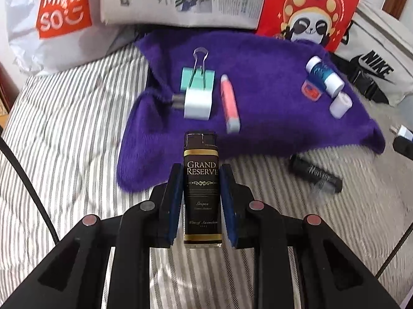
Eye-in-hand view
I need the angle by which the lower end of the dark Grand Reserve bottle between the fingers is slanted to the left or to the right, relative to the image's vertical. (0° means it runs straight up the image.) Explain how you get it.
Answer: Ends: lower [203, 248]; upper [200, 132]
Result: right by 1 degree
